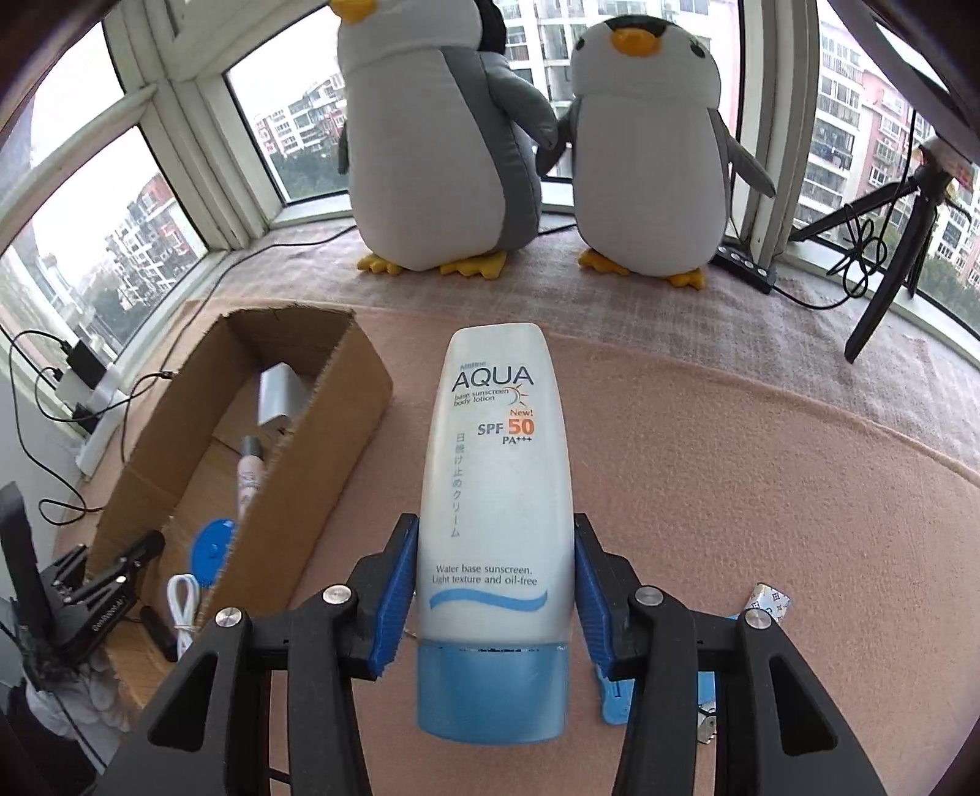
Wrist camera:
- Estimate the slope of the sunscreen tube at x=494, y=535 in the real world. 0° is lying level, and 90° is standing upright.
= 5°
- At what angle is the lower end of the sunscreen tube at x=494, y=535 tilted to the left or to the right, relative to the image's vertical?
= left by 2°
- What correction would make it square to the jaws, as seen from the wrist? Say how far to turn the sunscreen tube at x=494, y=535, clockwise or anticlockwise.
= turn it anticlockwise by 3°
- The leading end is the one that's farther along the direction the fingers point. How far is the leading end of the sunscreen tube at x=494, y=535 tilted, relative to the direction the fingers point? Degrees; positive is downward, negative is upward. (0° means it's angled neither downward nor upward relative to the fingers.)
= -48
